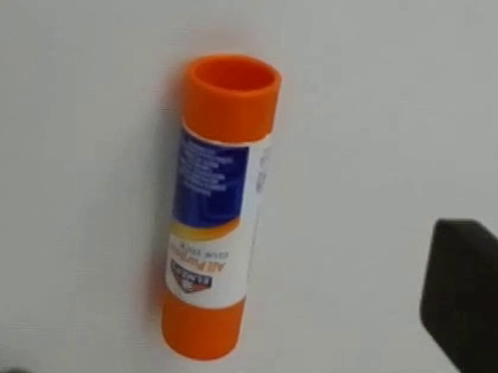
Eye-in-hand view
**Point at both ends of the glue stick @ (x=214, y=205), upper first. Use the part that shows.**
(x=233, y=54) and (x=195, y=359)

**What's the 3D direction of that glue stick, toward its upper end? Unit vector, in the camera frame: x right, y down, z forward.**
x=0.12, y=-0.86, z=-0.49

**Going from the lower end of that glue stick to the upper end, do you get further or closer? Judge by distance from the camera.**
Closer

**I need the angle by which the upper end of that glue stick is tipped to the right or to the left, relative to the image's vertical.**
7 deg right

